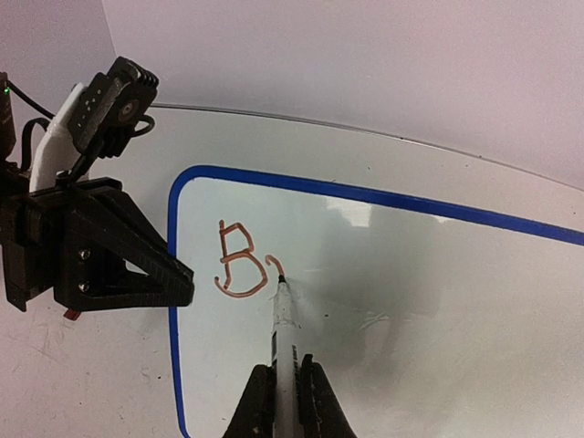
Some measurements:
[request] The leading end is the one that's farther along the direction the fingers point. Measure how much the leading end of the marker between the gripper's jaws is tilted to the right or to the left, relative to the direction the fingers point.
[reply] Left by 1 deg.
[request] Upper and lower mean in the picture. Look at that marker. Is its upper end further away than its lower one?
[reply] Yes.
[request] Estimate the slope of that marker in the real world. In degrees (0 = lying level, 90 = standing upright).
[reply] 35 deg.
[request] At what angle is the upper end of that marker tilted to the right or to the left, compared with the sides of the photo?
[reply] Left by 2 deg.
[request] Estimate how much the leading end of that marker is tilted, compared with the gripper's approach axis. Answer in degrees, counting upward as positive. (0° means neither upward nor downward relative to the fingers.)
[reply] -16
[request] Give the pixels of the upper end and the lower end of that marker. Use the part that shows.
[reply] [283, 275] and [287, 437]
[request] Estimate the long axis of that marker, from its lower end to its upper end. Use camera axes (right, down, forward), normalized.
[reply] x=-0.04, y=-0.19, z=0.98
